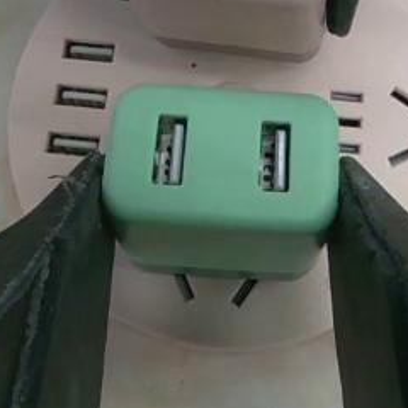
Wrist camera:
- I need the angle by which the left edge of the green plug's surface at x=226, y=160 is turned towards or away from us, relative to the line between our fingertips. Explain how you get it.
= Normal (right, down, forward): x=-0.02, y=-0.25, z=-0.97
Line between the fingertips: x=1.00, y=0.01, z=-0.02
Result: 0°
